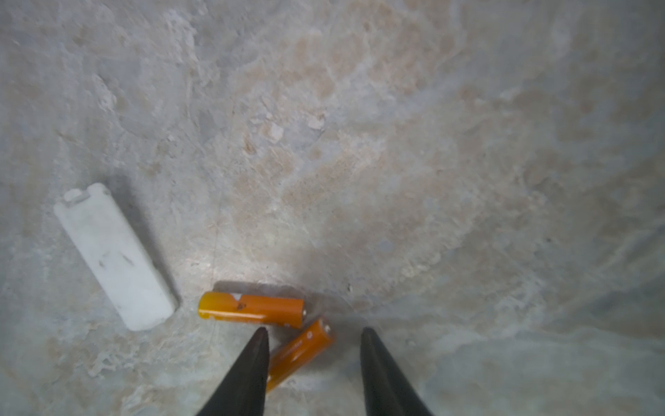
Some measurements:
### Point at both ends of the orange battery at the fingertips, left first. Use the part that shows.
199,303 and 306,316

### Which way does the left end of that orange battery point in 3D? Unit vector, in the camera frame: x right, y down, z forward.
x=-1.00, y=-0.05, z=0.07

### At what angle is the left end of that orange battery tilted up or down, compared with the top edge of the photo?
up by 7°

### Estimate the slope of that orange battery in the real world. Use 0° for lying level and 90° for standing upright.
3°

